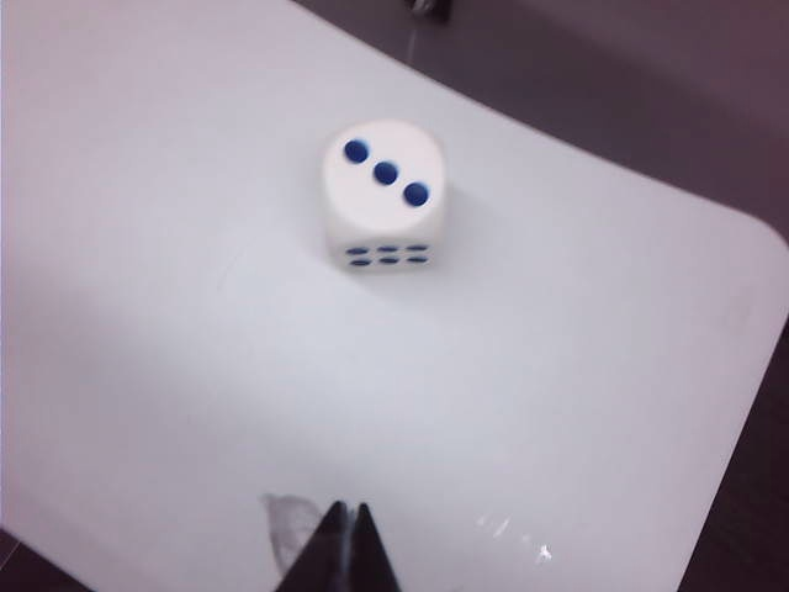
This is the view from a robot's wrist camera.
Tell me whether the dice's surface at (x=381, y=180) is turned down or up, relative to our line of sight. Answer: up
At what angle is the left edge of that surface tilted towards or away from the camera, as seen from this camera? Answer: away by 2°
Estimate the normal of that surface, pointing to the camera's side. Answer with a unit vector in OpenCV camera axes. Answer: (-0.02, -0.21, -0.98)
